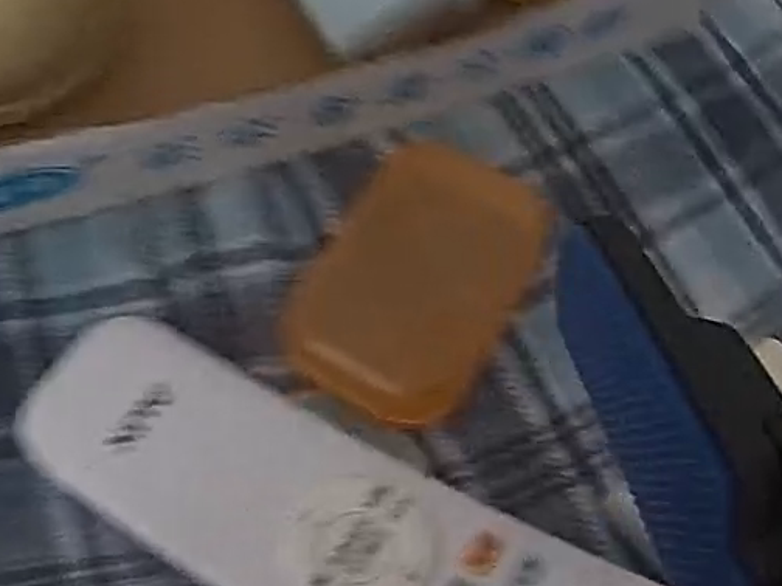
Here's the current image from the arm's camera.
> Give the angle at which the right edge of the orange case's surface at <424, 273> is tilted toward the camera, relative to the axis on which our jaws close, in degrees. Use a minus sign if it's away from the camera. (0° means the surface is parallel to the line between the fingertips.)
0
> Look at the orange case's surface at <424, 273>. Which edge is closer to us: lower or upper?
Lower.
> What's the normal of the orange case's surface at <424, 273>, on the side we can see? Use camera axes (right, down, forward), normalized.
(0.11, -0.39, -0.91)
